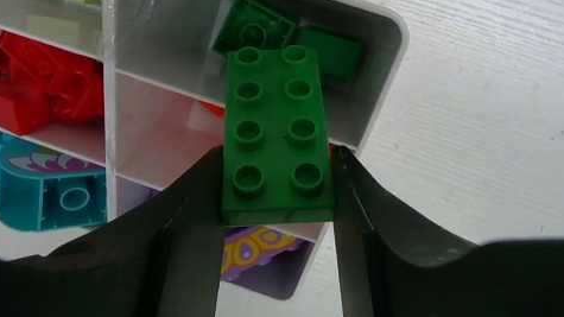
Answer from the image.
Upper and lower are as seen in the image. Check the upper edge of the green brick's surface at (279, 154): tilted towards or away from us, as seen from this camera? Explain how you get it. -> Normal (right, down, forward): [-0.04, -0.57, -0.82]
Result: away
